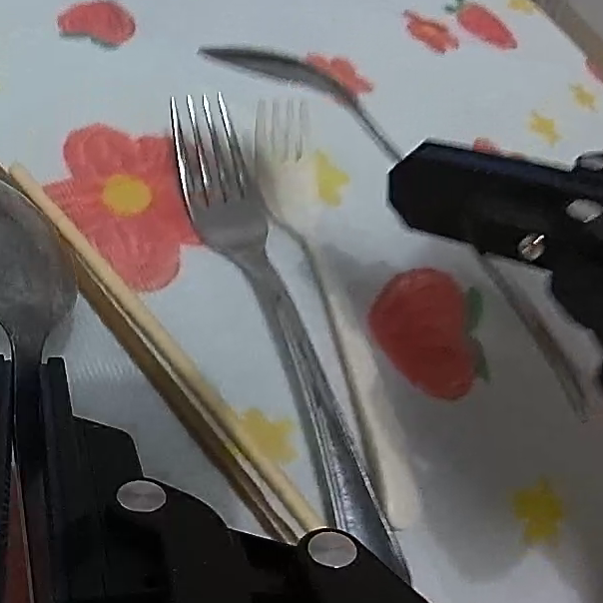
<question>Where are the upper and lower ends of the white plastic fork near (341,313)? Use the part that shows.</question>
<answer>(252,105) and (406,528)</answer>
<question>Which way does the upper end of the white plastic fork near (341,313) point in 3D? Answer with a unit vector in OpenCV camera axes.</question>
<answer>(-0.33, -0.88, 0.35)</answer>
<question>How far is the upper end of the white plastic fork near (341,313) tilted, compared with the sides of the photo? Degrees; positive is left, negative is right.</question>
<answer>20</answer>
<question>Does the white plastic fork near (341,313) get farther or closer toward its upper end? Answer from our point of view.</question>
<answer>farther</answer>
